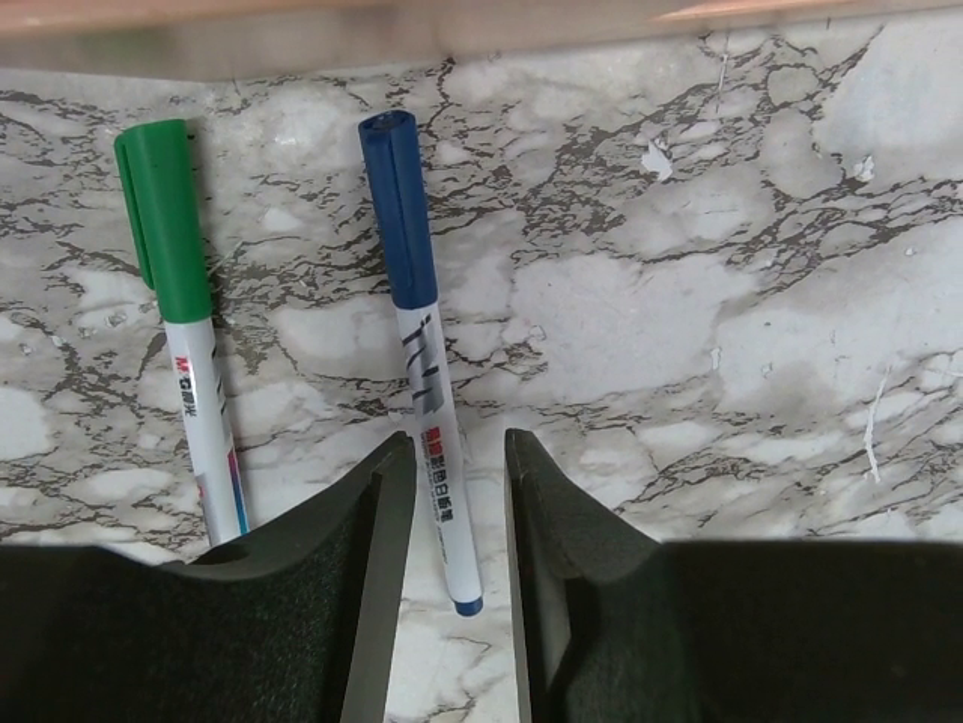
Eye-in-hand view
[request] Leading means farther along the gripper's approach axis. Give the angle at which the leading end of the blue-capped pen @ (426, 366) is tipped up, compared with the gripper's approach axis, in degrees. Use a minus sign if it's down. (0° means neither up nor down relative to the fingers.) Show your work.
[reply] Ends: upper (385, 111); lower (468, 616)
Axis, lower to upper (right, down, forward): [-0.10, -0.89, -0.44]
Fingers: [0.00, -0.76, 0.65]
Result: 67
